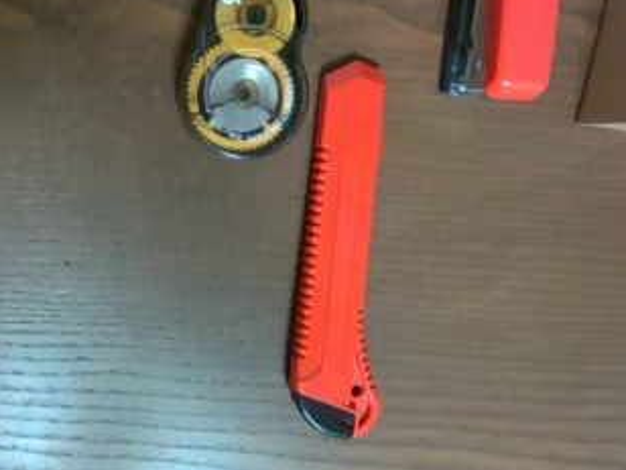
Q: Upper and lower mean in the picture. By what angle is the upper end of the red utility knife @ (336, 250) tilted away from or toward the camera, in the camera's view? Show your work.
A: Ends: upper (351, 60); lower (321, 434)
Axis, lower to upper (right, down, forward): [0.07, -1.00, -0.07]
Result: 6° toward
